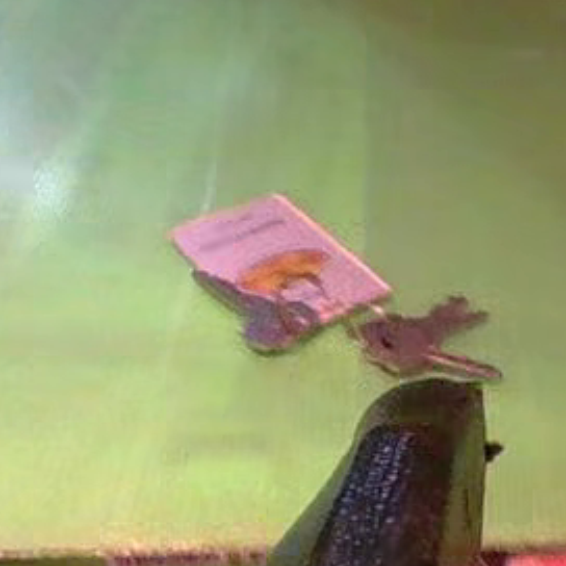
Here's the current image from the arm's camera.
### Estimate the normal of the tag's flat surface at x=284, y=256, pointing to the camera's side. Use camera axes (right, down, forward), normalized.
(-0.07, -0.75, -0.66)

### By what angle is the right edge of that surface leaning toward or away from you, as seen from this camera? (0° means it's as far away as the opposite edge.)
toward by 6°

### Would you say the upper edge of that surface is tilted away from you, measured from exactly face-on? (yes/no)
yes

